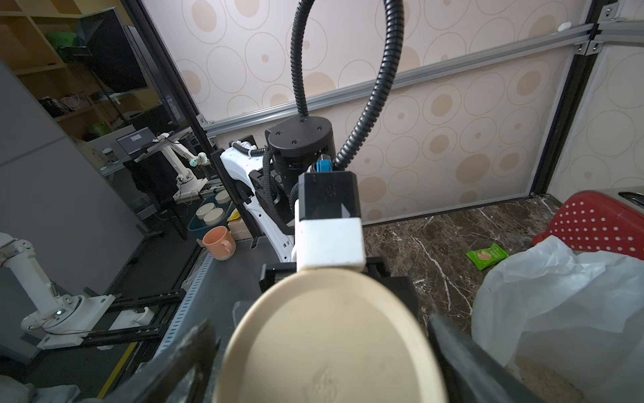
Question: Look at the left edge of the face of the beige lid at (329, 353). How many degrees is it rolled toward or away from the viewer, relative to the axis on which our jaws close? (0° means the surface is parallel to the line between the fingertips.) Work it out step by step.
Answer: Normal (right, down, forward): [-0.12, -0.53, -0.84]
Line between the fingertips: [1.00, 0.01, 0.00]
Result: 7° away from the viewer.

